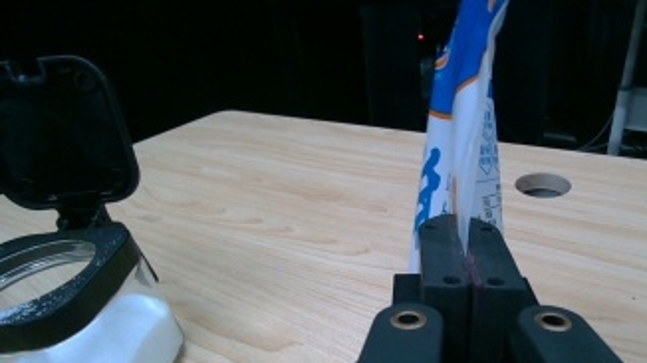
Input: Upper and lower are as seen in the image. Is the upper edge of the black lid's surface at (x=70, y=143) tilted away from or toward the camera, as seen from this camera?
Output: toward
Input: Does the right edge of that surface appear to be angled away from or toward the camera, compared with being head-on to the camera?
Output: toward
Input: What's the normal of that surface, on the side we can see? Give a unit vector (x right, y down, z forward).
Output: (-0.10, 0.24, -0.97)
